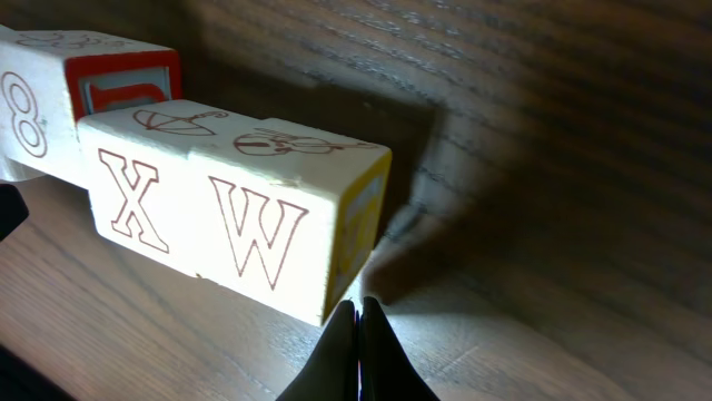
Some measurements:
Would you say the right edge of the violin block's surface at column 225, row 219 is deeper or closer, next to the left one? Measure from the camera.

closer

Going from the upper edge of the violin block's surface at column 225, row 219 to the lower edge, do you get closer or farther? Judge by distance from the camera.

farther

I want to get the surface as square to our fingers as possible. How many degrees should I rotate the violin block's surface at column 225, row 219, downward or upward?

turn it downward by 1°

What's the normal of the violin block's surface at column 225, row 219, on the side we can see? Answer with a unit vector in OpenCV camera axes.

[-0.35, 0.37, -0.86]

